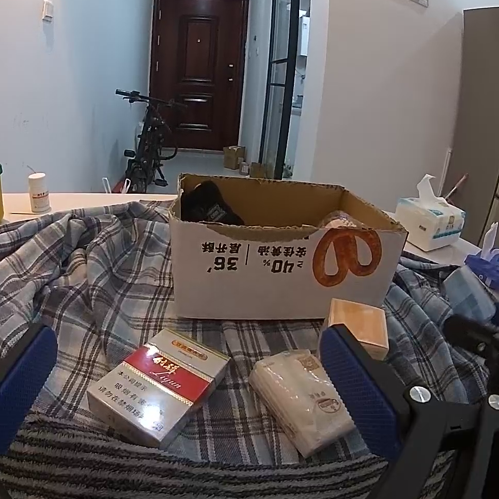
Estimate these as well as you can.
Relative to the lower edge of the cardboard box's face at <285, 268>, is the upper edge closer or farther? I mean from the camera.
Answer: closer
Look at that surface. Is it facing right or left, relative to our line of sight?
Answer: right
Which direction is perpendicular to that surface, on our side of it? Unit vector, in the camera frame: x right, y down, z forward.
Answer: (0.15, 0.44, -0.88)
